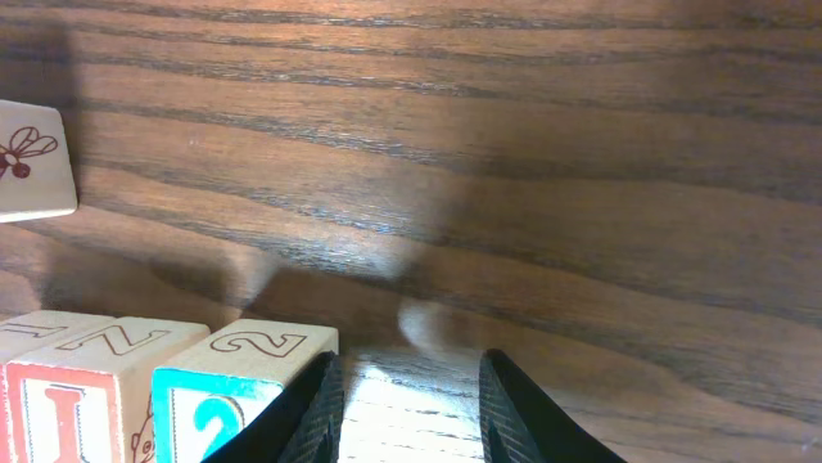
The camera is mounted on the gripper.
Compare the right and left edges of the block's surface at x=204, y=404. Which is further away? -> left
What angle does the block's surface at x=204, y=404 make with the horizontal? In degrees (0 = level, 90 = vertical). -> 2°
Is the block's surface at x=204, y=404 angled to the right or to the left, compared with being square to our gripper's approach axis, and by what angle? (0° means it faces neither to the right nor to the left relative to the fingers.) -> 9° left
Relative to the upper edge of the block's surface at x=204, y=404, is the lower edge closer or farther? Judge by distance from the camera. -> farther
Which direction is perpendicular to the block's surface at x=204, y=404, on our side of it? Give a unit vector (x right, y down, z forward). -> [-0.14, 0.12, -0.98]
